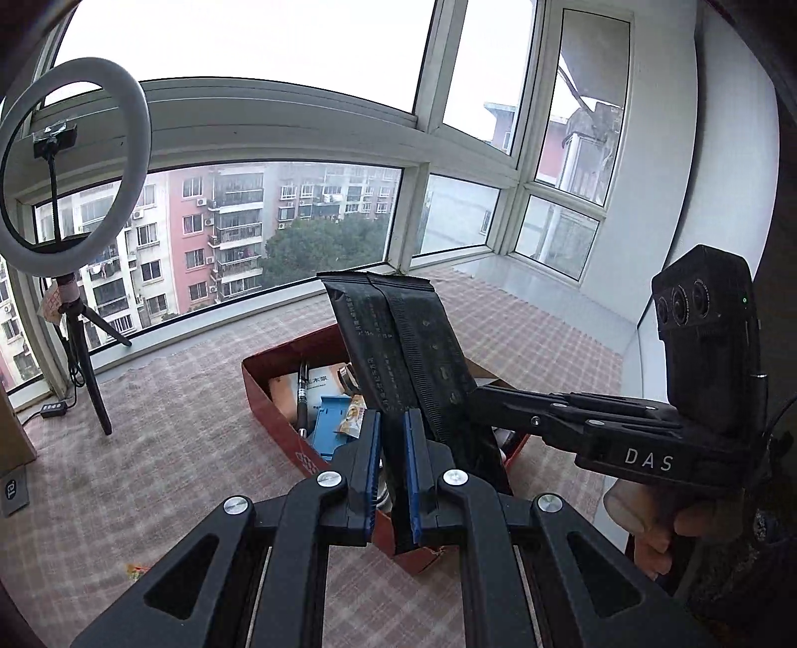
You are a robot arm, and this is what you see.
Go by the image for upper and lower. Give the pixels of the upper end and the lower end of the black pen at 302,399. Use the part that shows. 303,361 and 301,437
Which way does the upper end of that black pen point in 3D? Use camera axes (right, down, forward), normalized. x=-0.21, y=-0.53, z=0.82
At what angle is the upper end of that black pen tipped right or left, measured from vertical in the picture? 1 degree right.
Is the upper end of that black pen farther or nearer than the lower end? Farther.
